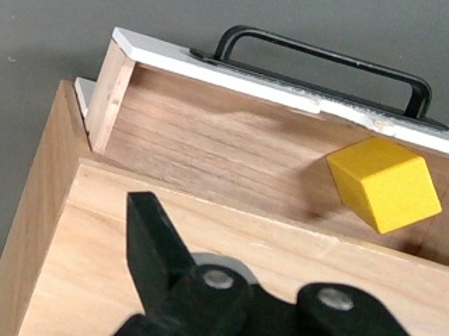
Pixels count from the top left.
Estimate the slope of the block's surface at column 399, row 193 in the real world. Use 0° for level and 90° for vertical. 8 degrees.
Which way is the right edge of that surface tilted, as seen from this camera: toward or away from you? Away.
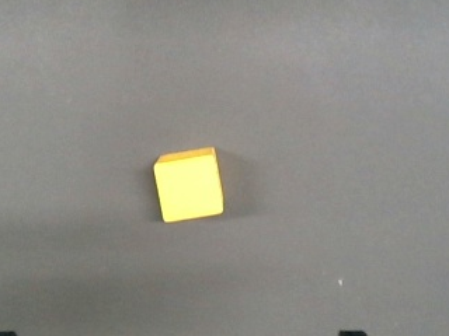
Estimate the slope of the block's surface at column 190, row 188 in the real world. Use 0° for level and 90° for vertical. 5 degrees.
